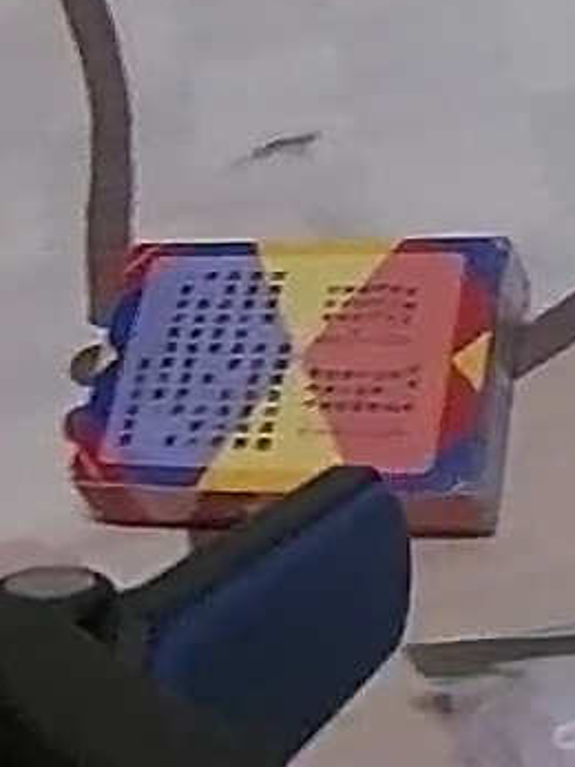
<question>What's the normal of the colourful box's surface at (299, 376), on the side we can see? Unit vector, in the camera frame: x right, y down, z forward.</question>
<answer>[-0.35, -0.49, -0.80]</answer>
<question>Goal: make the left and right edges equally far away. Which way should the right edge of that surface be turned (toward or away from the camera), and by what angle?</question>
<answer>turn it 23 deg away from the camera</answer>
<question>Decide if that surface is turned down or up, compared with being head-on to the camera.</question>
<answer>up</answer>
